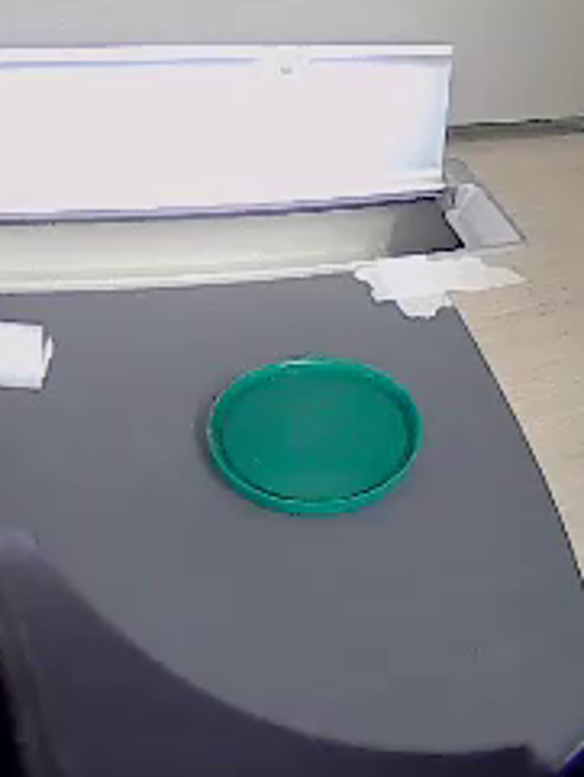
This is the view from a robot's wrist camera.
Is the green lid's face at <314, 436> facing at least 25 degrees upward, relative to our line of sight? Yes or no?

yes

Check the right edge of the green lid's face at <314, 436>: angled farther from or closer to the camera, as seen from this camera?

farther

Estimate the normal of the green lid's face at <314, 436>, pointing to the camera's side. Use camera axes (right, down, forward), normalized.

x=0.14, y=-0.74, z=-0.66

